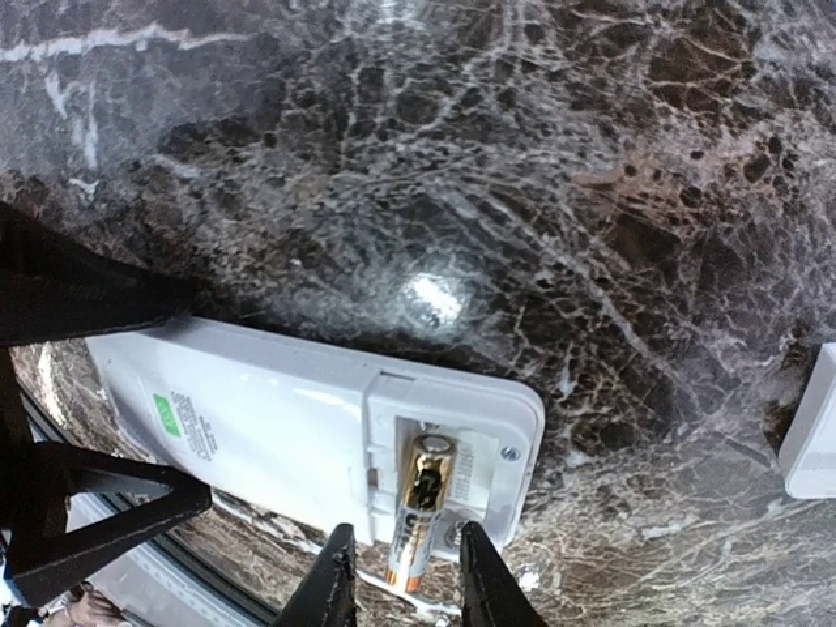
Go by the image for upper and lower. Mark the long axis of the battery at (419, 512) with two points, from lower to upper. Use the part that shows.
(400, 590) and (437, 435)
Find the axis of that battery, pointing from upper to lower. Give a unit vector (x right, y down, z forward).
x=-0.17, y=0.96, z=0.21
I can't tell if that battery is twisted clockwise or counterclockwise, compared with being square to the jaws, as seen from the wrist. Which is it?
clockwise
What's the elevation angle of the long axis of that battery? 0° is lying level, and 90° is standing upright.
16 deg
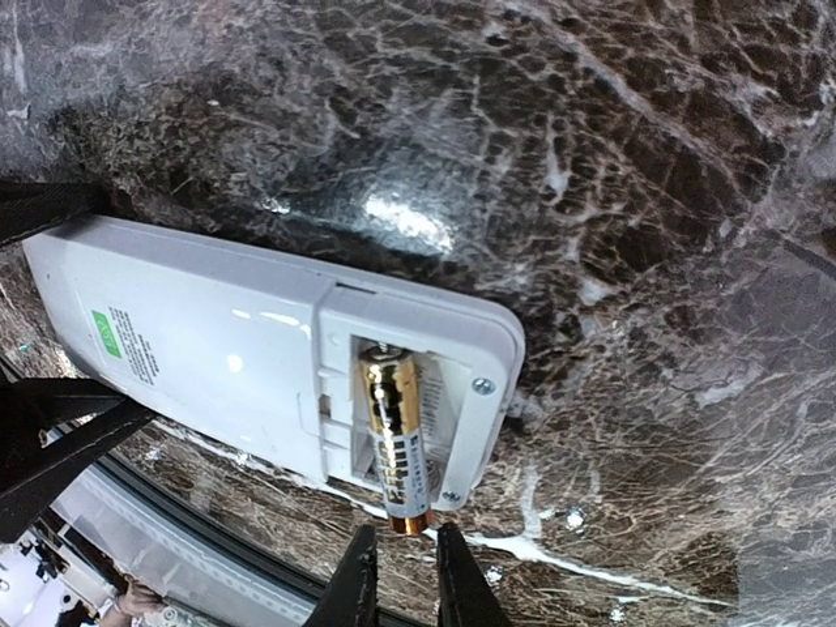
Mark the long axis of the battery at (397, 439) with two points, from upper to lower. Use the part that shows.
(387, 344) and (409, 534)
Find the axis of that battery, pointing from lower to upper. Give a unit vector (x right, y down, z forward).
x=-0.07, y=-0.93, z=-0.36
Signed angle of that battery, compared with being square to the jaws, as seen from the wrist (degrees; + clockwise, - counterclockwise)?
-4
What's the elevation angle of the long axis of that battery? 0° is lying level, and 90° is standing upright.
11 deg
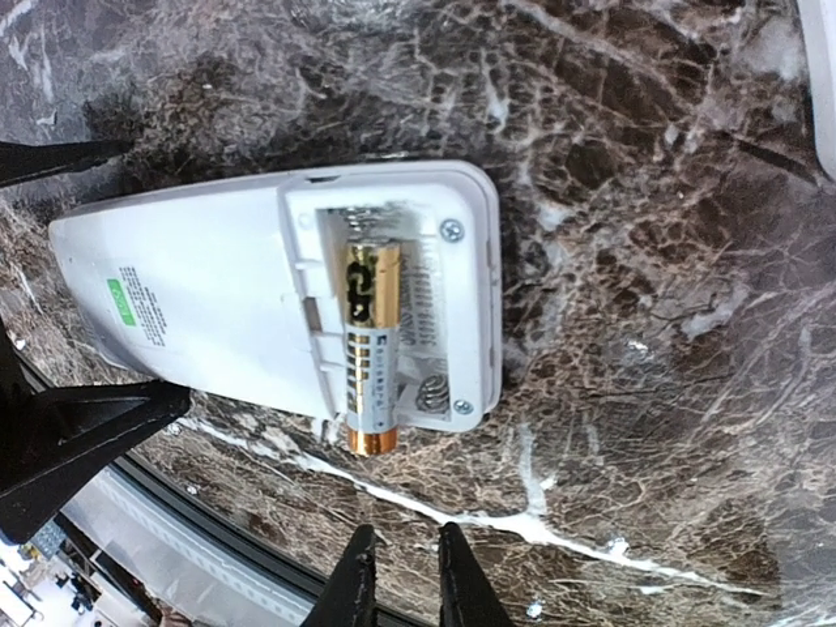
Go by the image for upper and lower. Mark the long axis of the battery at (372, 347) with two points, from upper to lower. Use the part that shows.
(375, 240) and (370, 455)
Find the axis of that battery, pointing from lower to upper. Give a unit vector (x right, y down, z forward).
x=0.05, y=-0.96, z=-0.27
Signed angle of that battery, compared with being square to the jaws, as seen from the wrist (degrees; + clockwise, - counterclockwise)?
3
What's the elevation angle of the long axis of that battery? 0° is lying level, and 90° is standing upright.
15 deg
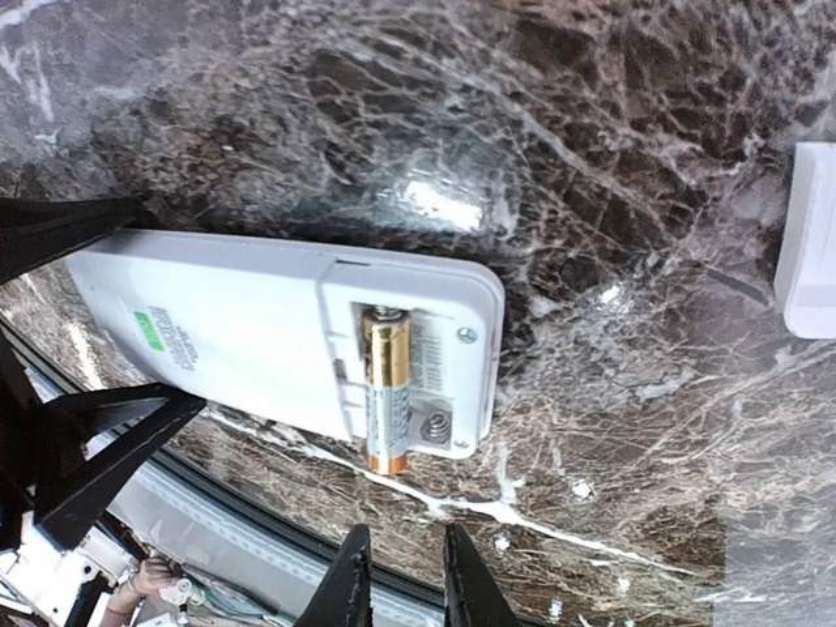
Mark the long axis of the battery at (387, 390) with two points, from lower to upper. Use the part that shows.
(386, 473) and (387, 307)
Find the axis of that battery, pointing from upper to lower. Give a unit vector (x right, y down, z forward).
x=-0.04, y=0.86, z=0.50
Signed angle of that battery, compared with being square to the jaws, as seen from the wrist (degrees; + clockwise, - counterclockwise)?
2
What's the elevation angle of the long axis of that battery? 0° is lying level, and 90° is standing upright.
8 deg
